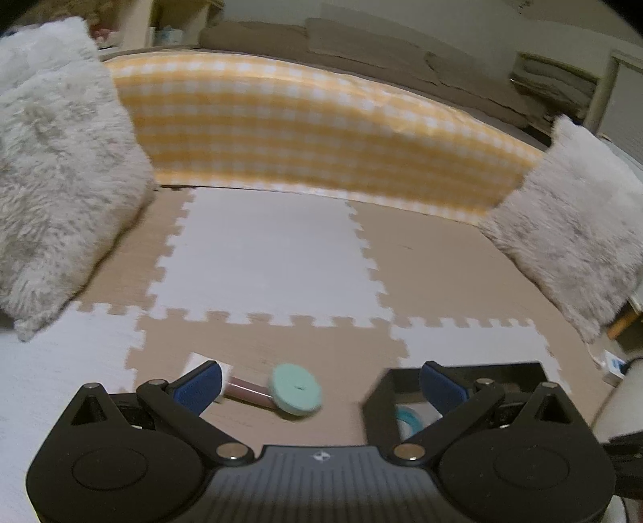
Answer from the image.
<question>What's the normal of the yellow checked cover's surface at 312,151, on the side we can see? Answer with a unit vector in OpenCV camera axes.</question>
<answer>(0.05, 0.81, -0.58)</answer>
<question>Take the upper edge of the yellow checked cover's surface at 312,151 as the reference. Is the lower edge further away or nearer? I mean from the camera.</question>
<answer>further away</answer>
